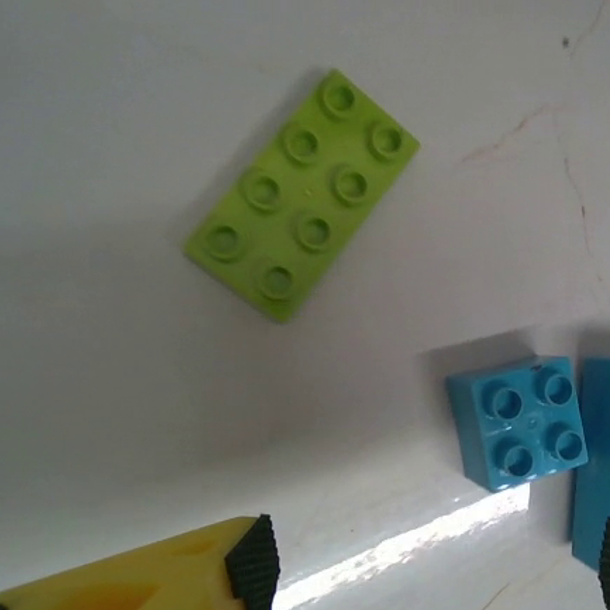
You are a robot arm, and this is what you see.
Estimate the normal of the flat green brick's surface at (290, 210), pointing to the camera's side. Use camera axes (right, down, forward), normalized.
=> x=0.13, y=-0.04, z=-0.99
